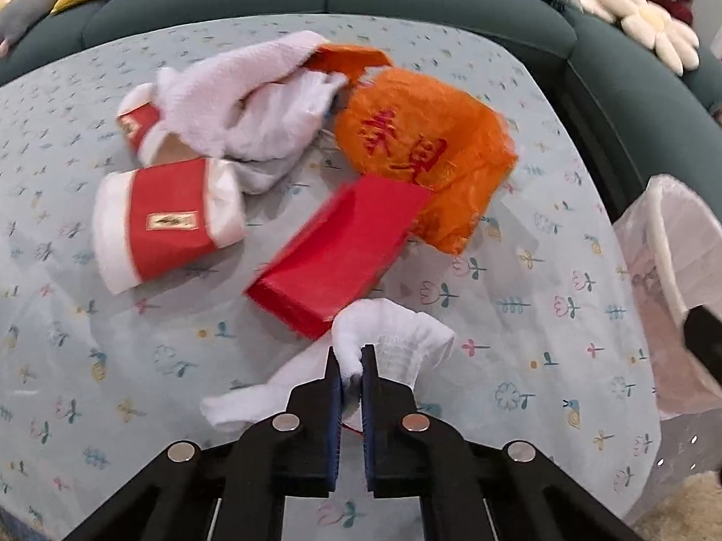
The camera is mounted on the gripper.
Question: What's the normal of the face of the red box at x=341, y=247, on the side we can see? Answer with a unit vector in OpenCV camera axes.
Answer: [-0.12, -0.54, -0.84]

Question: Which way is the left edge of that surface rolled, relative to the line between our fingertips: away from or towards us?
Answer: Away

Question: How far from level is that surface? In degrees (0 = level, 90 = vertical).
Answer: 14°

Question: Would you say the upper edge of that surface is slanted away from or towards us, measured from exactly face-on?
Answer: Away

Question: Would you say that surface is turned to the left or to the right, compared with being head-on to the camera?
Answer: Left

